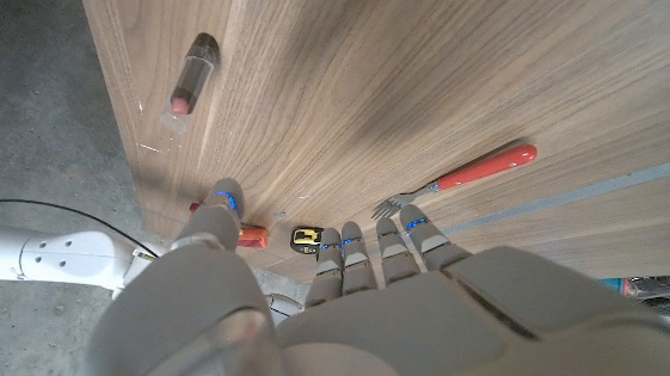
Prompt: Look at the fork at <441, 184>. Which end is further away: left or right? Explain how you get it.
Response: Ends: right <535, 147>; left <371, 212>
Axis, left to right (right, down, forward): [0.49, -0.30, -0.82]
Result: the left end

